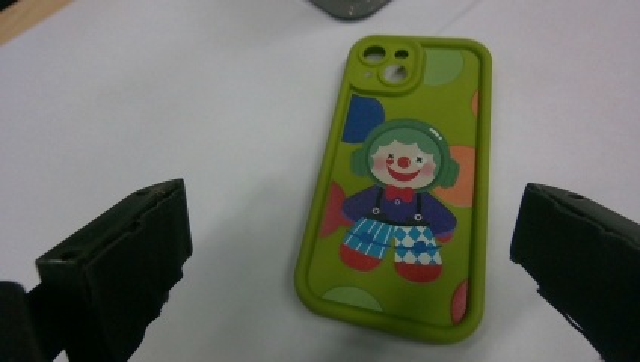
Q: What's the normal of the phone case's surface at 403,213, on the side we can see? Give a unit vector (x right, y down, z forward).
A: x=-0.16, y=-0.40, z=-0.90
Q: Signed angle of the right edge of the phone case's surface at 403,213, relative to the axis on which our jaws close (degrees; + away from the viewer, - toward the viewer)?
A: -9
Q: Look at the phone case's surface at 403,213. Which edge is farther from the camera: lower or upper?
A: Upper
